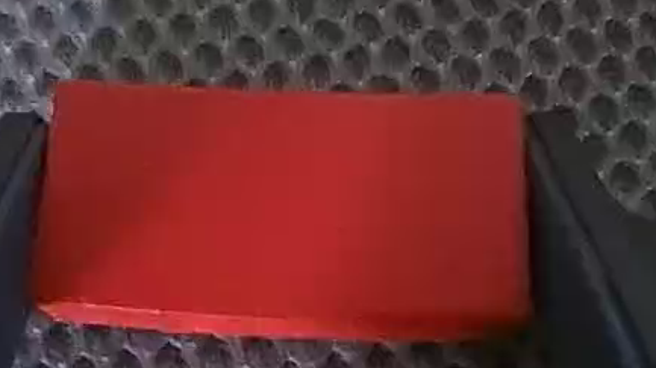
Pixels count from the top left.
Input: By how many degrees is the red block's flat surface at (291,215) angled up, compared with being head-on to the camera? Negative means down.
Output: 5
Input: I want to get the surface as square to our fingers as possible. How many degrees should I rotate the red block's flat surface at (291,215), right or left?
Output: Turn it right by 2 deg.
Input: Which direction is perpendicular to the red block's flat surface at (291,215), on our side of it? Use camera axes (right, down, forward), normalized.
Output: x=0.03, y=-0.12, z=-0.99
